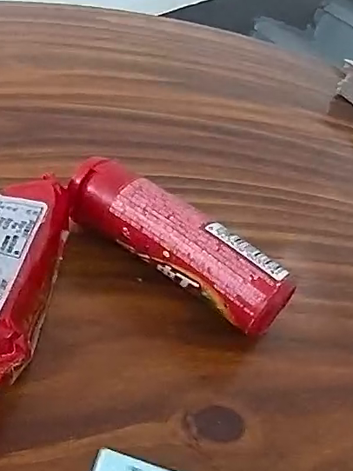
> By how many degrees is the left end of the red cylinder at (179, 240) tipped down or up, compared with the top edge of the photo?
Up by 34 deg
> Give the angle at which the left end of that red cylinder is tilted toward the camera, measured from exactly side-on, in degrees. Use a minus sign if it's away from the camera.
-17
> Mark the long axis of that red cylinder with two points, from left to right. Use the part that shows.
(73, 174) and (279, 314)
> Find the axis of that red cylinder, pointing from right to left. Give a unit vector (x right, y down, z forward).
x=-0.79, y=-0.54, z=0.30
